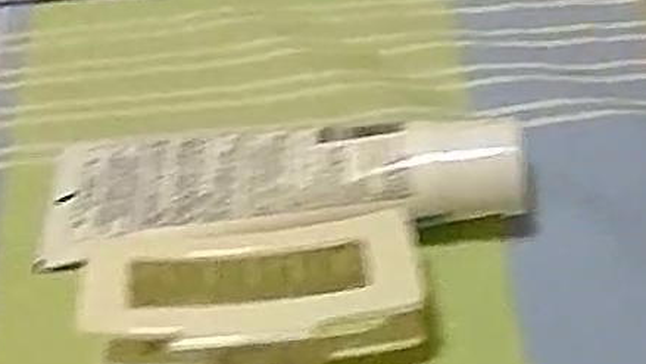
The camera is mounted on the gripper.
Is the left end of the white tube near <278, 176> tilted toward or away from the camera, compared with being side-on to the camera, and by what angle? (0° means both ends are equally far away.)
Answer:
Away by 19 degrees.
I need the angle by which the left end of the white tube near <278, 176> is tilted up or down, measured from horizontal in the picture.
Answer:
Down by 4 degrees.
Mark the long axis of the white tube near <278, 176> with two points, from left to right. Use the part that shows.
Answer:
<30, 192> and <526, 160>
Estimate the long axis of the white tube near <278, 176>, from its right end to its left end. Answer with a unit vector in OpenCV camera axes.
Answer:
(-0.96, 0.06, 0.26)
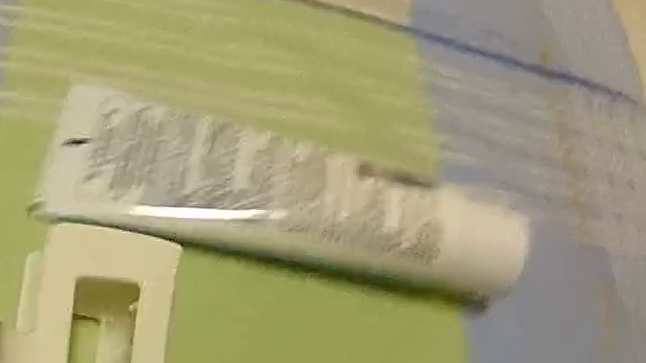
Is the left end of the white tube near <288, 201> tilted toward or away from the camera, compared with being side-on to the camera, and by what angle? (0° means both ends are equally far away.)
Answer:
Toward by 4 degrees.
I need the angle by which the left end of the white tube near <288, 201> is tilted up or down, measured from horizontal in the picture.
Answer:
Up by 14 degrees.
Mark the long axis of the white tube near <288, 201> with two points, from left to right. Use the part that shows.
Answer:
<48, 142> and <524, 265>
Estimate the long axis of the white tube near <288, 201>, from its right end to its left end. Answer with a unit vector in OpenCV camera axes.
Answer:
(-0.97, -0.24, -0.09)
